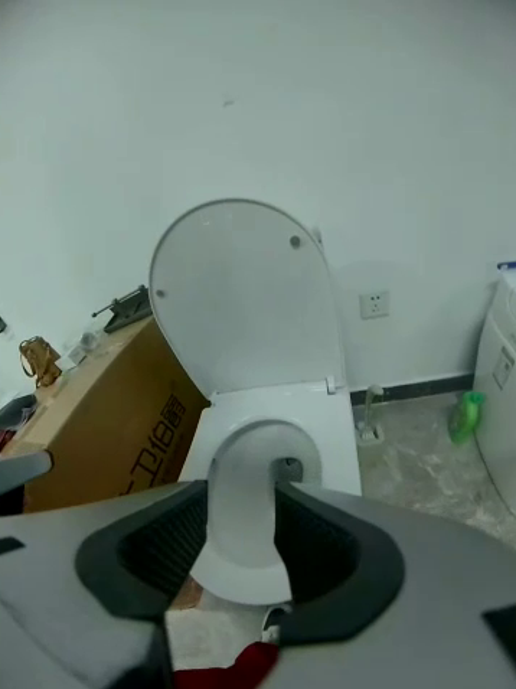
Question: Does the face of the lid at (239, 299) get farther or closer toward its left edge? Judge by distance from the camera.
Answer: farther

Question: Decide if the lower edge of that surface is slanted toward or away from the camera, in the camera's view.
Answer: away

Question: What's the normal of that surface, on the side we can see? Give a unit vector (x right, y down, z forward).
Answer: (-0.18, 0.50, -0.85)

